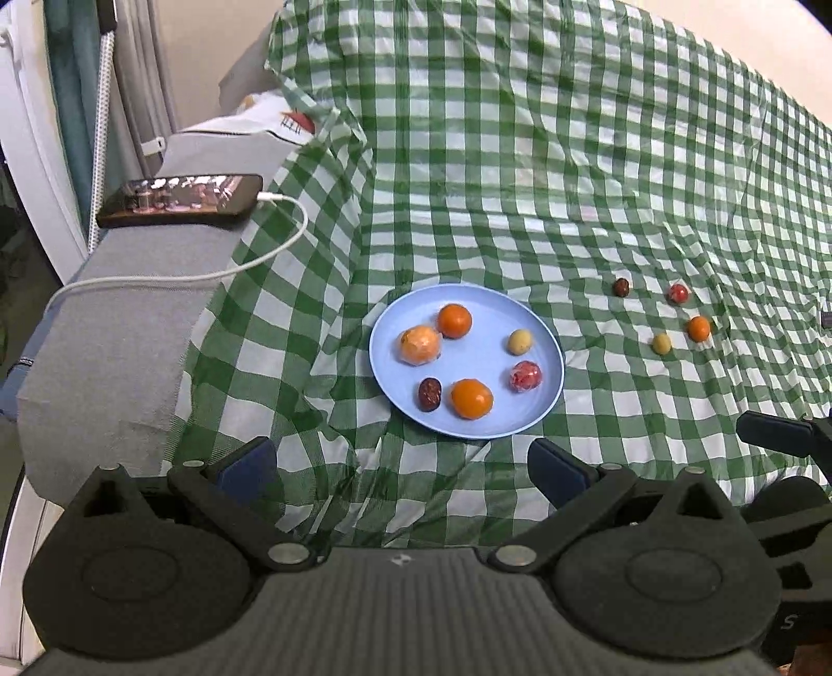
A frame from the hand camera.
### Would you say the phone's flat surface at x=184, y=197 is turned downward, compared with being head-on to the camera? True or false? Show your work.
Normal (right, down, forward): [0.19, -0.64, -0.75]
Result: False

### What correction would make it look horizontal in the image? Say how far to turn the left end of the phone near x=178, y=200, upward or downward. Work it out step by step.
Ends: left x=96, y=210; right x=262, y=195
Result: Turn it upward by 5 degrees

